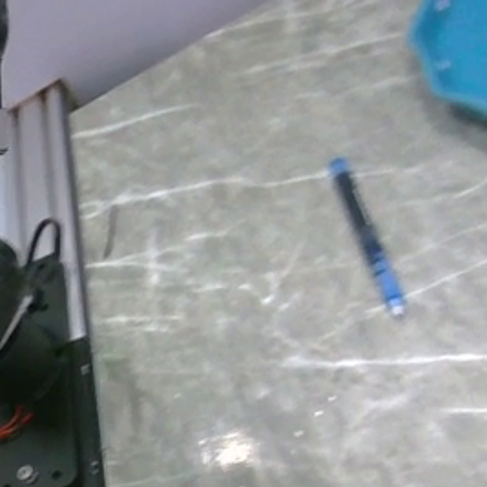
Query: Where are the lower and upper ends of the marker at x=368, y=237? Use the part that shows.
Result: x=402, y=315 and x=333, y=160
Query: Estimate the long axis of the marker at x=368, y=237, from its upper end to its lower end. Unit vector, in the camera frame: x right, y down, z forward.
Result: [0.25, 0.72, -0.65]
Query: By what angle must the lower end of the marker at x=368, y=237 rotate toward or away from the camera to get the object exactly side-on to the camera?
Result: turn it away from the camera by 38 degrees
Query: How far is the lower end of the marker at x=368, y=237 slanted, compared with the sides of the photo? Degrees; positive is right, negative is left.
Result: 24
